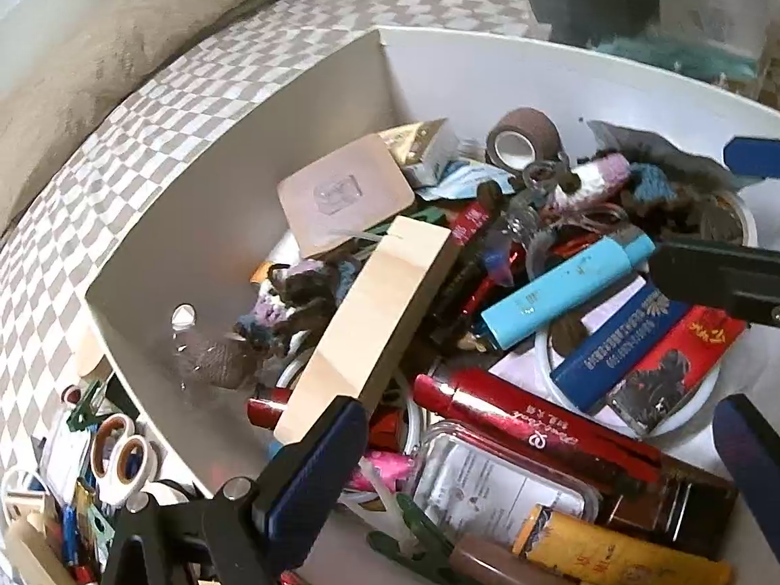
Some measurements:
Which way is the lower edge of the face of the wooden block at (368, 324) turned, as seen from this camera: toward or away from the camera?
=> Toward.
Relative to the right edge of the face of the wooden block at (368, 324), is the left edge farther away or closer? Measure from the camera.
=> Farther away.
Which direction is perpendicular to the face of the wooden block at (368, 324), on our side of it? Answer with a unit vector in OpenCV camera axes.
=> x=-0.32, y=-0.43, z=-0.84
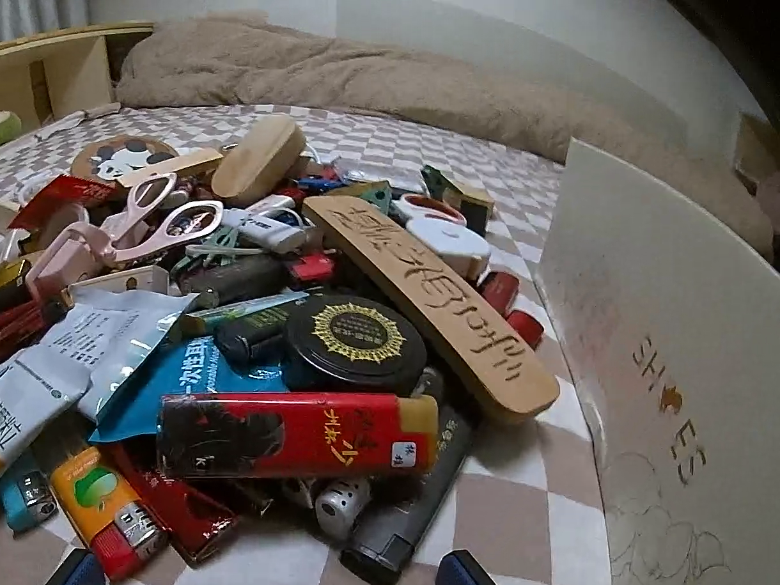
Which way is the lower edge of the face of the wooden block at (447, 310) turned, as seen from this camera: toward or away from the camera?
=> Toward.
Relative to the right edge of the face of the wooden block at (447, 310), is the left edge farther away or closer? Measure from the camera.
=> Closer.
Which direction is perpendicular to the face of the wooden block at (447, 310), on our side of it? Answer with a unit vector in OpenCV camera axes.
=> x=0.26, y=-0.81, z=-0.53
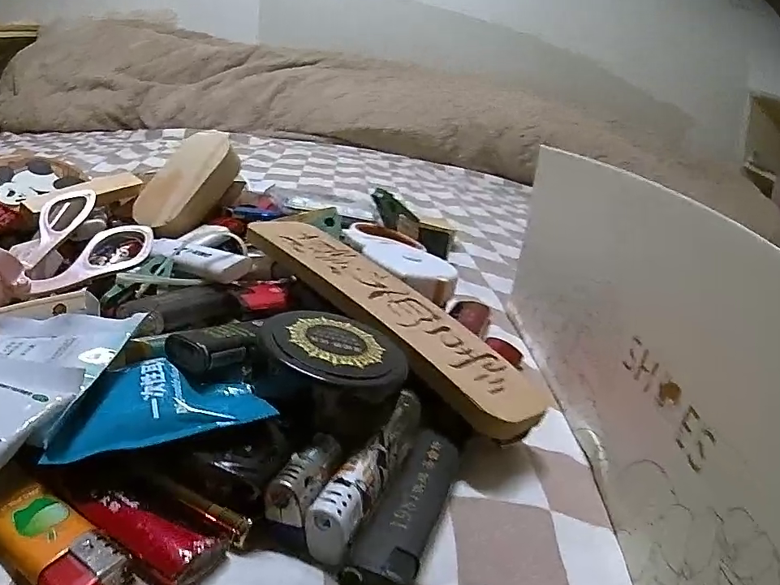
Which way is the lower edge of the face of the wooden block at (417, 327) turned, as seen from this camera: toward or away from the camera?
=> Toward.
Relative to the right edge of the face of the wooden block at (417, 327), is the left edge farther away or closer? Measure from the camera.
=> Closer.
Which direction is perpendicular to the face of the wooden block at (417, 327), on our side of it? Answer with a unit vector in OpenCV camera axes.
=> x=0.29, y=-0.89, z=-0.36
